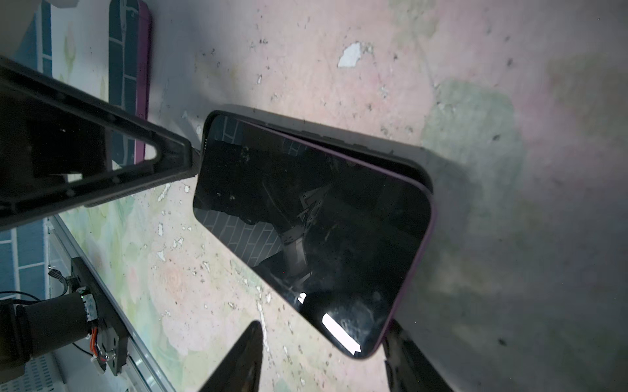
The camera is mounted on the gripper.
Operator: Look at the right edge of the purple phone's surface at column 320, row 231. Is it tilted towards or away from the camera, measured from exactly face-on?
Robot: Towards the camera.
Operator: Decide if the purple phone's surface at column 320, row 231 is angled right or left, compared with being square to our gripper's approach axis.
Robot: Left.
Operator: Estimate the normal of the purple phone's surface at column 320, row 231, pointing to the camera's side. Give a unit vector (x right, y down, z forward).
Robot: x=-0.54, y=-0.01, z=-0.84
